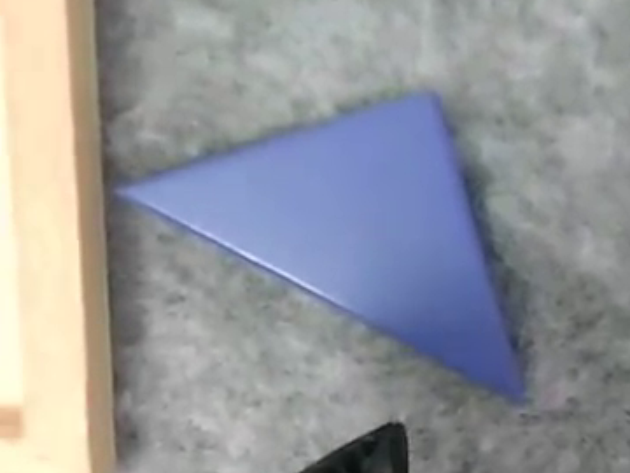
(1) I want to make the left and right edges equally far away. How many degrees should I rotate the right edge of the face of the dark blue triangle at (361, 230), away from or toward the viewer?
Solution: turn it 5 deg away from the viewer
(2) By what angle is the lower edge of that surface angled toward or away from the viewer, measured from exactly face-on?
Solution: 4 deg away from the viewer
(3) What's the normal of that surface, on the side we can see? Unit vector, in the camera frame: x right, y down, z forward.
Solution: x=-0.14, y=0.08, z=-0.99
